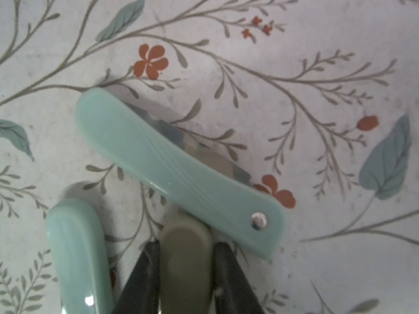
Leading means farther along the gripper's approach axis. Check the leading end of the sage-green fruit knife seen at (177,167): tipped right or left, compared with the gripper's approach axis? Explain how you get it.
Ends: left (78,100); right (282,237)
Axis, right to left (right, down, forward): [-0.86, -0.52, -0.03]
Fingers: [-0.08, -0.55, 0.83]
Result: left
